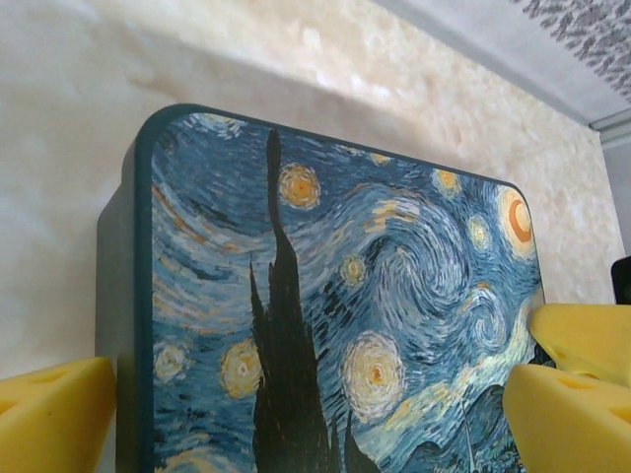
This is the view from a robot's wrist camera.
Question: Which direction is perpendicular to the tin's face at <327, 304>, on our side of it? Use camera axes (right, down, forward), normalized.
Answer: x=0.58, y=-0.18, z=-0.79

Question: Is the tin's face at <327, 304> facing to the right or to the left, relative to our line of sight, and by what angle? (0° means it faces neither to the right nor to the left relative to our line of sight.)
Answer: 38° right

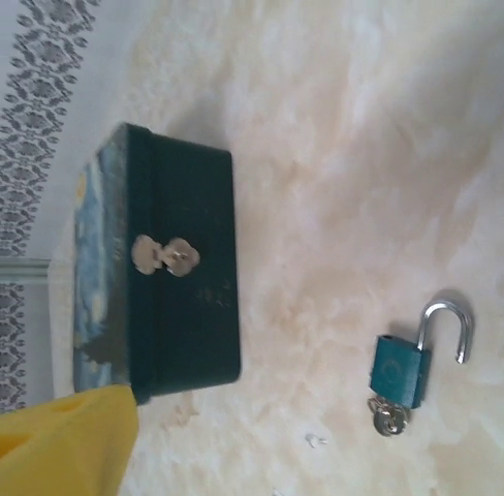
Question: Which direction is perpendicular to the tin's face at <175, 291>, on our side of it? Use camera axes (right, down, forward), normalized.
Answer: x=0.57, y=-0.18, z=-0.80

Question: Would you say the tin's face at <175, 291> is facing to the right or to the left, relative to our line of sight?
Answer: right

